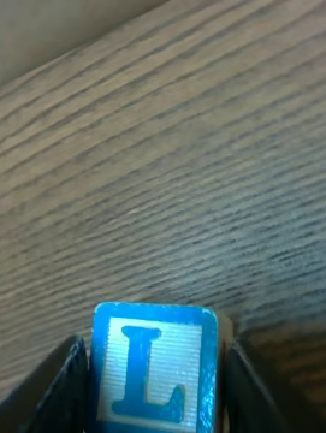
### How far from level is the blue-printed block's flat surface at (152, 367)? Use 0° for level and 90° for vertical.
2°

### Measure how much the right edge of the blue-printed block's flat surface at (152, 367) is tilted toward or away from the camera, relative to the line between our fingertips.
Toward the camera by 15°

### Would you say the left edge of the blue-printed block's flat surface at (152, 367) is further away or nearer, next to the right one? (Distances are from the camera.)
Further away

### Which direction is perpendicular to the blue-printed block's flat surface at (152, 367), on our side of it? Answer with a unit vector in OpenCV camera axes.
(-0.25, -0.34, -0.91)

